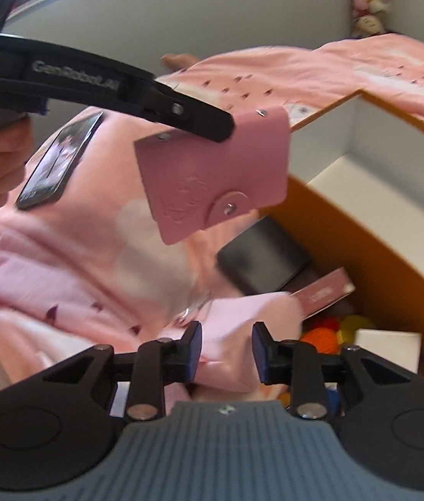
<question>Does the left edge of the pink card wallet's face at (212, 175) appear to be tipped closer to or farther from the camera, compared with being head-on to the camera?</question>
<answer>closer</answer>
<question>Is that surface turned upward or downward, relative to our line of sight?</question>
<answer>down</answer>
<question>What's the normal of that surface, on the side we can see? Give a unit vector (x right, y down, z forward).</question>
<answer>(0.29, 0.51, -0.81)</answer>
